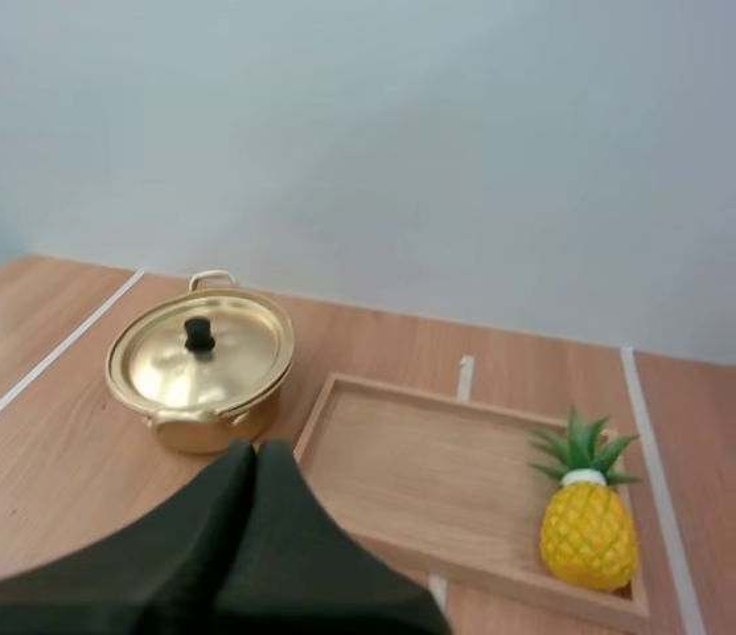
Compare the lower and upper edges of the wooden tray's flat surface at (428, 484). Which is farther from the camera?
the upper edge

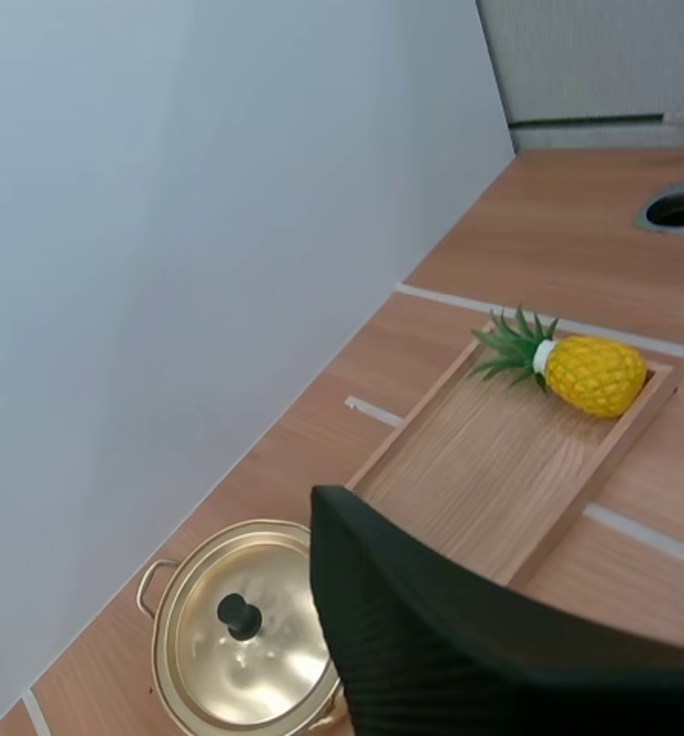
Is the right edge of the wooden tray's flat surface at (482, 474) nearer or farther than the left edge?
nearer

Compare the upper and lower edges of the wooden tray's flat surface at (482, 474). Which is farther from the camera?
the upper edge

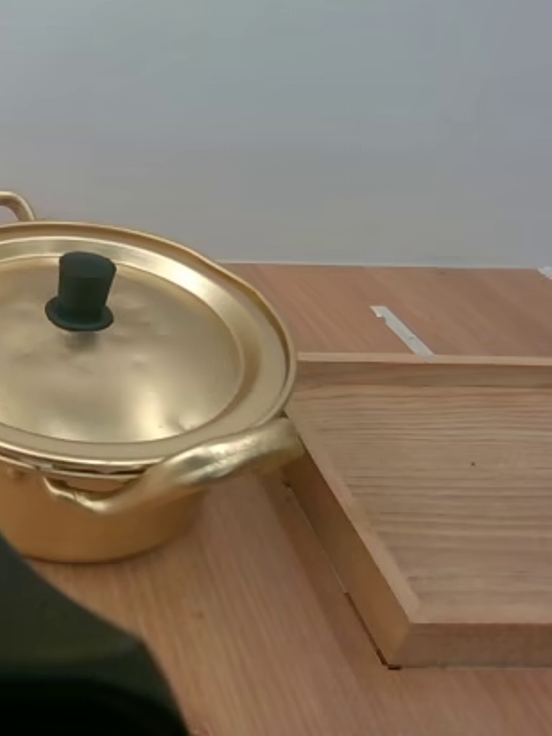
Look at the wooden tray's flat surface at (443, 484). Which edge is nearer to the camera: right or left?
the left edge

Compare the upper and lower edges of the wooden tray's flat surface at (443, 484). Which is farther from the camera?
the upper edge

